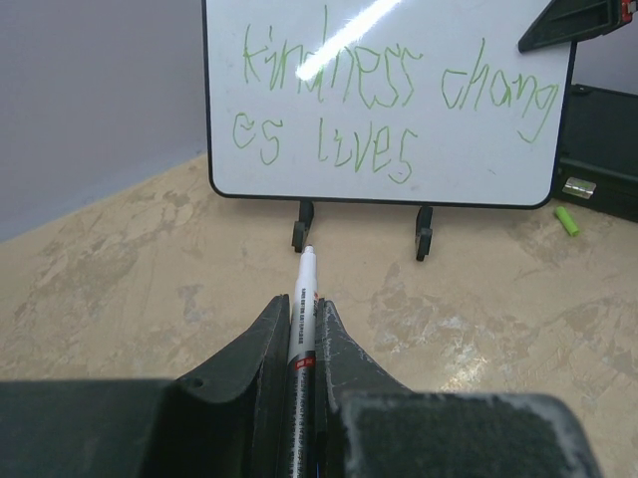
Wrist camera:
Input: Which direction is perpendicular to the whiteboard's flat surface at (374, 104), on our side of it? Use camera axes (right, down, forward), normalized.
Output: [-0.15, 0.22, -0.96]
